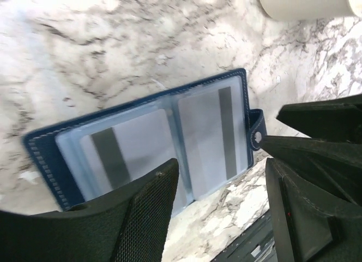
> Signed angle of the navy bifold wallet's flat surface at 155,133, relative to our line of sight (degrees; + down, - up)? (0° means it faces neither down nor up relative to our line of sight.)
18
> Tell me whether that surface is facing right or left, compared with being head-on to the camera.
Right
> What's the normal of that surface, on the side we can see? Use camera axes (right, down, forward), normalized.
(0.50, 0.28, -0.82)
